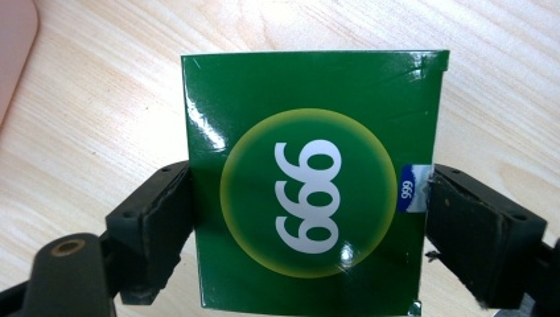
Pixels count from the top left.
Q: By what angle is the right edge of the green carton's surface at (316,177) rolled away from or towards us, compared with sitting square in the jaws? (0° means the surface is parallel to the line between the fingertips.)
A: Towards us by 7 degrees
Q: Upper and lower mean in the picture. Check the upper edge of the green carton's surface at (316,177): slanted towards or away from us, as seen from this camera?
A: Towards us
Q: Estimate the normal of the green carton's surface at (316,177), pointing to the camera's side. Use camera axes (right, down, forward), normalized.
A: (-0.11, 0.21, -0.97)
